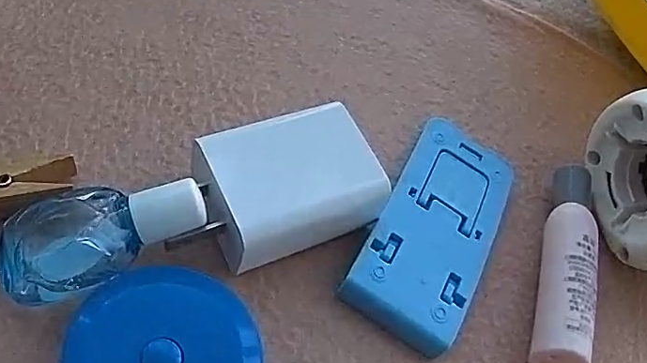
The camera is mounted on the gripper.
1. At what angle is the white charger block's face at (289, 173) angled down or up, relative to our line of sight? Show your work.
Normal (right, down, forward): x=0.27, y=-0.51, z=-0.82
Result: Up by 32 deg
